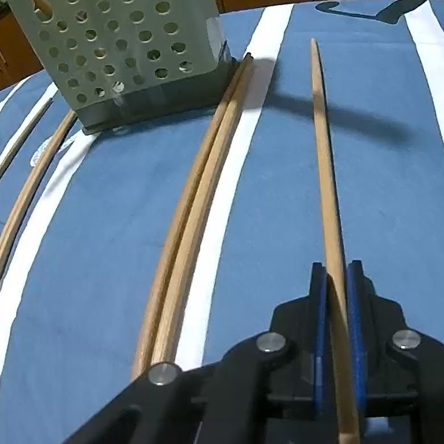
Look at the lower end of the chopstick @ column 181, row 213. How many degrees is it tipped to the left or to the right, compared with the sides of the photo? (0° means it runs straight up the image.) 18 degrees left.
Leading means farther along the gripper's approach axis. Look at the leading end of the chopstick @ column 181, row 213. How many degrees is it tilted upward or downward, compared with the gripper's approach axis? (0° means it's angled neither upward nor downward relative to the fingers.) 37 degrees up.
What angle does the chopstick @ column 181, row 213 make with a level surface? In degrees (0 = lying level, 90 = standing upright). 1 degree.
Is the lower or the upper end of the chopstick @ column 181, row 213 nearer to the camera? Lower.
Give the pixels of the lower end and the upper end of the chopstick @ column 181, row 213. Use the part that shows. column 137, row 380 and column 247, row 53
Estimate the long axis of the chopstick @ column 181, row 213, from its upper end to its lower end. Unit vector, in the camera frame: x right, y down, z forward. (-0.23, 0.84, -0.49)
